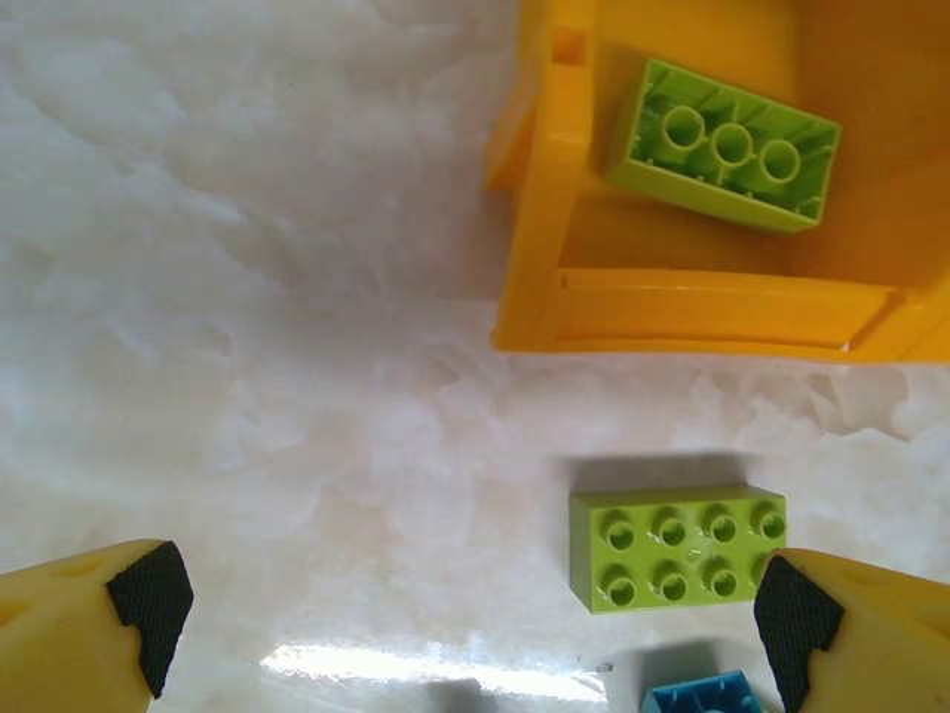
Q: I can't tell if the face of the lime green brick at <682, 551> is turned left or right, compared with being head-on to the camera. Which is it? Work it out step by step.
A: Normal (right, down, forward): (0.14, -0.07, -0.99)
Result: Right
